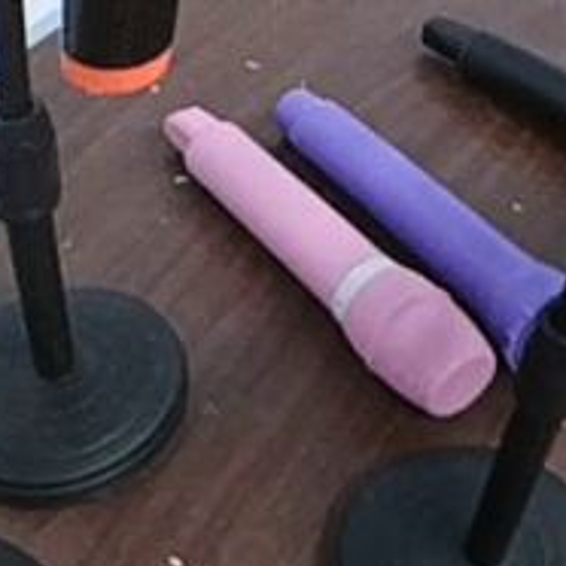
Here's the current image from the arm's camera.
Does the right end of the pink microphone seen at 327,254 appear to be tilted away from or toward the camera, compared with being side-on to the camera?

Toward the camera

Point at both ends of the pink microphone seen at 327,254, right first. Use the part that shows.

478,398 and 172,113

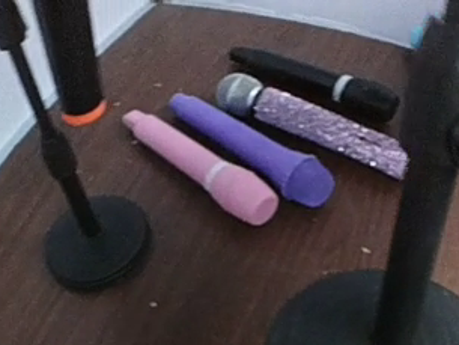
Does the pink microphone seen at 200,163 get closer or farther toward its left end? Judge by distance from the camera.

Farther

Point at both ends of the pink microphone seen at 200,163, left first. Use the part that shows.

126,113 and 273,215

